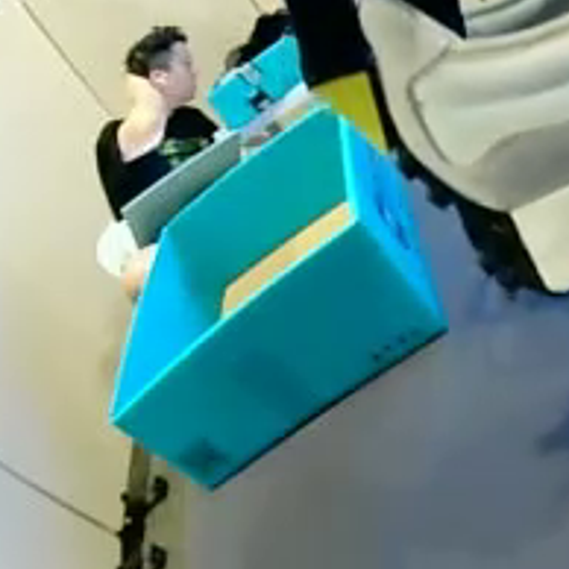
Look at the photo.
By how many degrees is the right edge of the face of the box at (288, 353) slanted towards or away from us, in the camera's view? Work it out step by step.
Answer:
Normal (right, down, forward): [0.03, 0.55, -0.84]
Result: 4° away.
